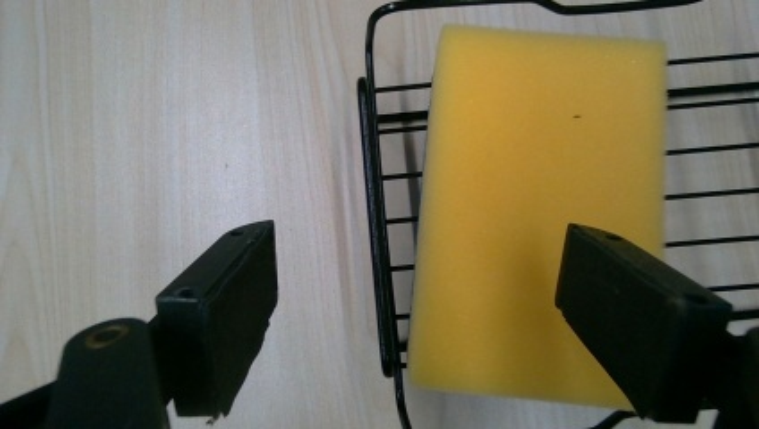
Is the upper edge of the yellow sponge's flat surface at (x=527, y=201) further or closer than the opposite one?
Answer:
Further.
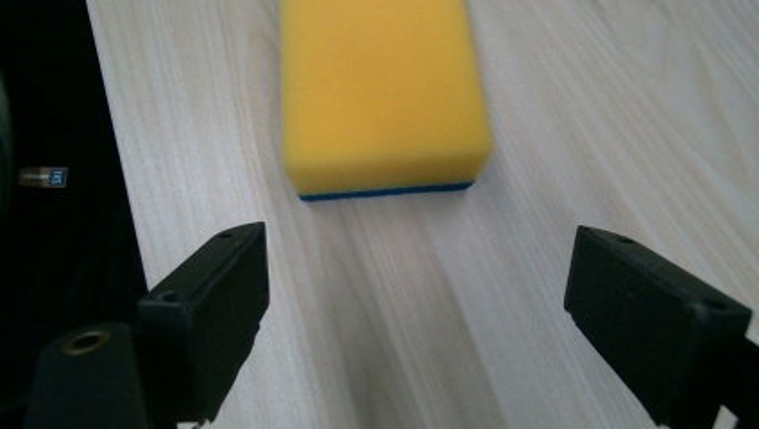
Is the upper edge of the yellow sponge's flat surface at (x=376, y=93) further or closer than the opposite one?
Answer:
Further.
